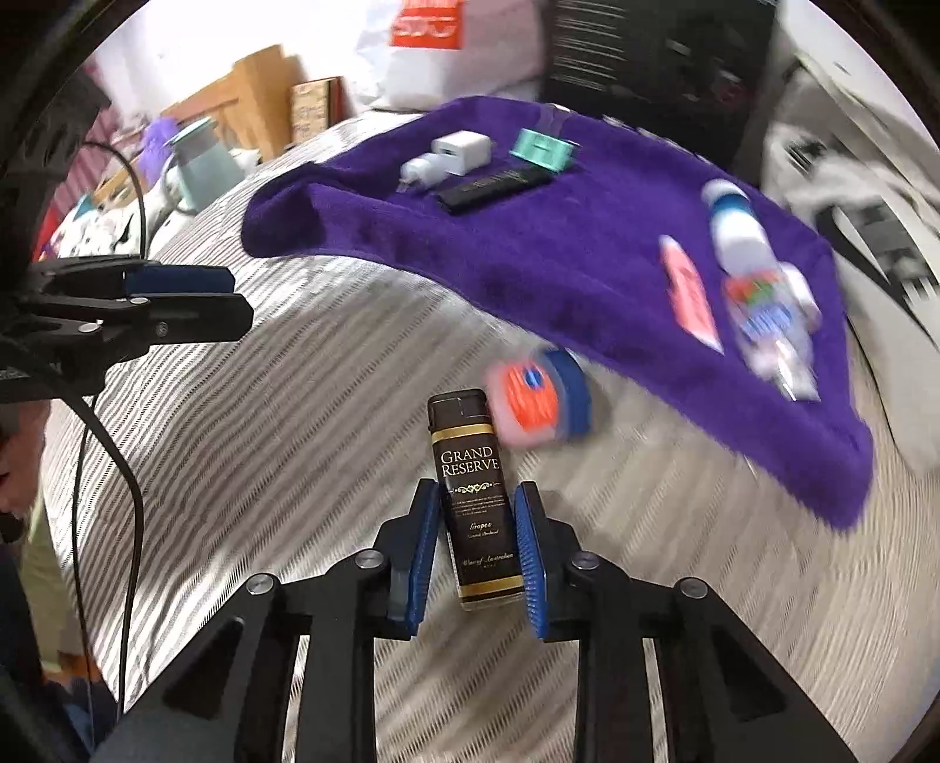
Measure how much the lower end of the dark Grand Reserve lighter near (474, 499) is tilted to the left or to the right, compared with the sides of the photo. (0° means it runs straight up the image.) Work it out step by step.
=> Ends: lower (498, 604); upper (451, 392)
Result: 13 degrees right
